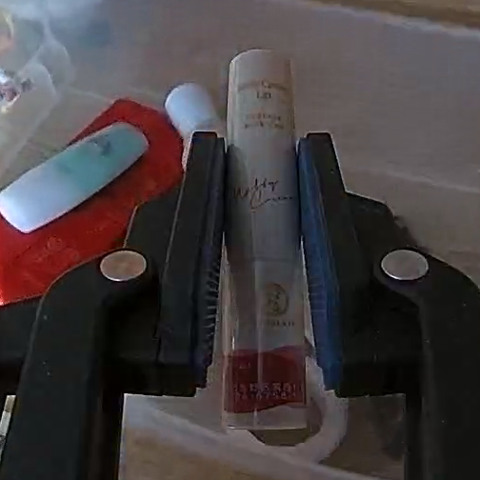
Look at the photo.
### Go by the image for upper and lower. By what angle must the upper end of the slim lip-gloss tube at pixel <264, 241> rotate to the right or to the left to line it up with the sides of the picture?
turn it right by 1°

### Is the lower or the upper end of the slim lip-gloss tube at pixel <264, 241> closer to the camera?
lower

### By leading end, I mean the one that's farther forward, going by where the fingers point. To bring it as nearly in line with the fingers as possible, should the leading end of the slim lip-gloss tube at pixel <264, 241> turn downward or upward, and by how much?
turn it down by 33°

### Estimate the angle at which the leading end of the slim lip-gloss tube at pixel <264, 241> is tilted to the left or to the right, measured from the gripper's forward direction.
left by 1°

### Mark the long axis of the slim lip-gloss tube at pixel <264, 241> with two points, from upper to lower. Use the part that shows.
<261, 50> and <267, 429>

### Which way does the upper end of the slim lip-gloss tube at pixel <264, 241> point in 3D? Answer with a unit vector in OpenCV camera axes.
[0.00, -0.94, 0.34]

